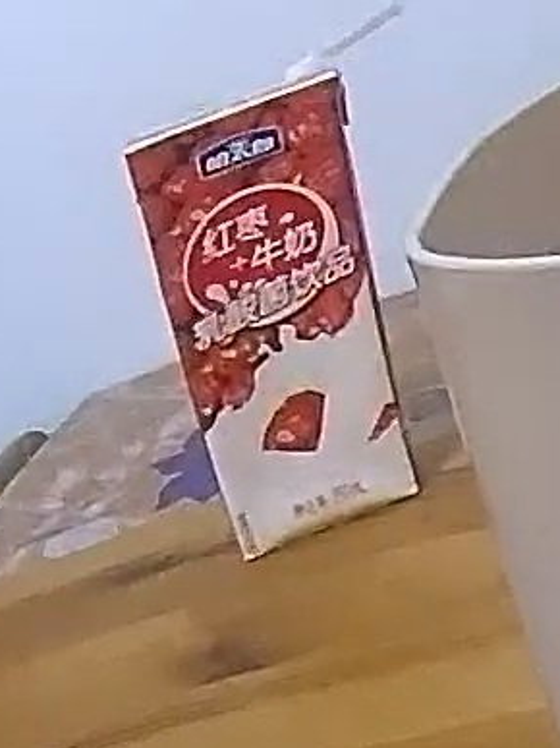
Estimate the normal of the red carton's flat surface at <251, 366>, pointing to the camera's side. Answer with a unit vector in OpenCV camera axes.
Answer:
[0.06, 0.27, -0.96]
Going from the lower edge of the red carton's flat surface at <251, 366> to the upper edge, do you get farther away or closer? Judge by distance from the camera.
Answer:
Closer
